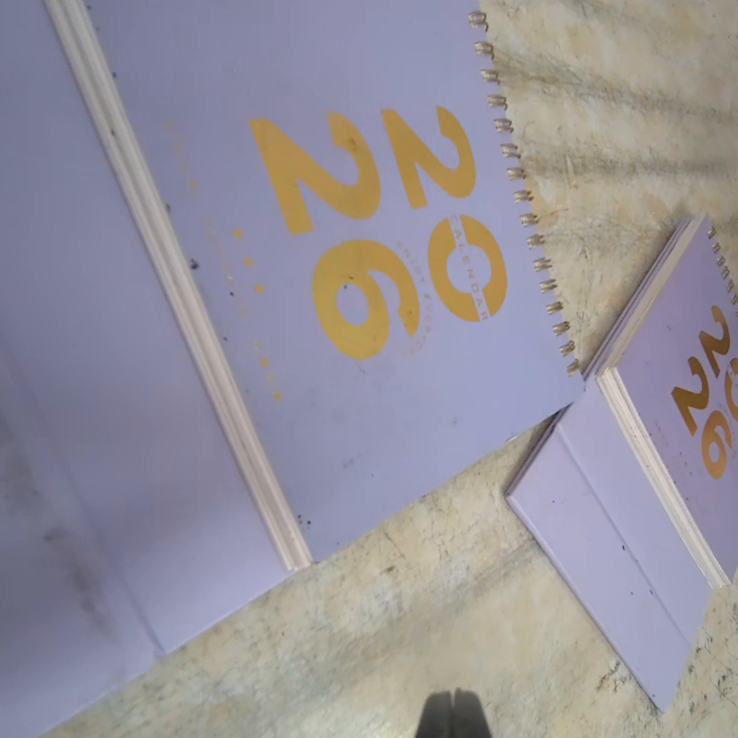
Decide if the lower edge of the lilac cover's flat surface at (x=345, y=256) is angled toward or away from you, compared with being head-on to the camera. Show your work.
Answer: Normal (right, down, forward): [0.48, -0.16, -0.86]
Result: toward
